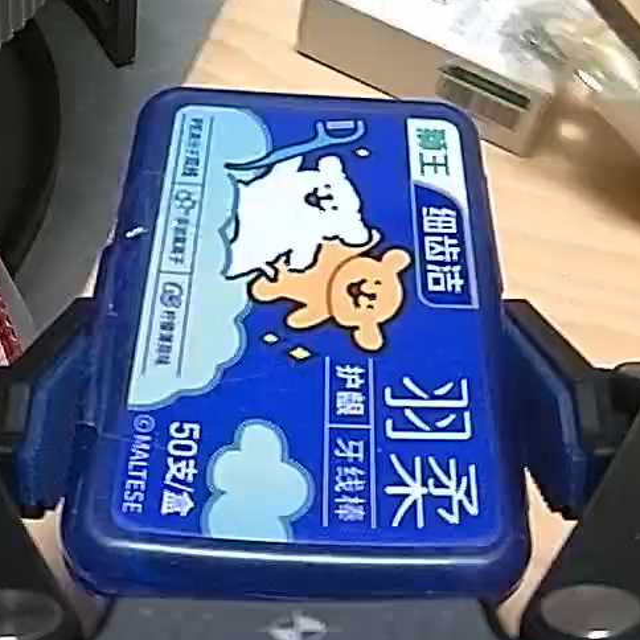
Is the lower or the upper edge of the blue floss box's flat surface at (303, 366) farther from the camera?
Upper
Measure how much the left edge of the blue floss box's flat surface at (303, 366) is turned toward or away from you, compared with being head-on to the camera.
Toward by 2°
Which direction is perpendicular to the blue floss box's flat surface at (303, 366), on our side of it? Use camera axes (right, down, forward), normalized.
[0.04, -0.58, -0.82]
